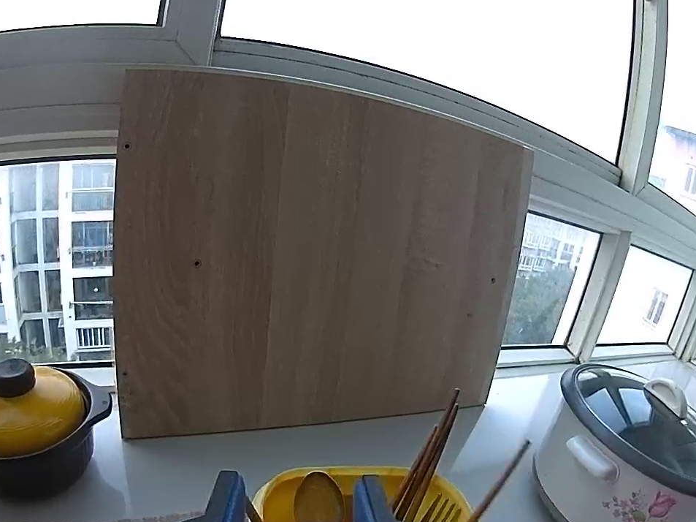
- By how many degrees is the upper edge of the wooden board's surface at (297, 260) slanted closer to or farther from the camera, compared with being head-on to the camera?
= 10° closer.
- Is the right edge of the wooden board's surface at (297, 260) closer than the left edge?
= No.
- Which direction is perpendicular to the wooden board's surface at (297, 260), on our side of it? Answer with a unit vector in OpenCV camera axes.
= x=0.44, y=0.18, z=-0.88
